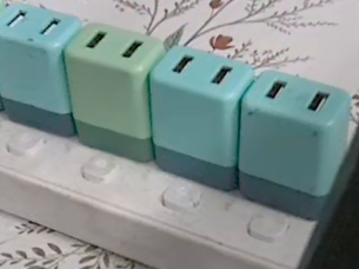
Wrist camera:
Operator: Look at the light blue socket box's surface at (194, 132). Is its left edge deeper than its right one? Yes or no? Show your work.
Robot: Normal (right, down, forward): x=-0.46, y=0.54, z=-0.70
Result: Yes
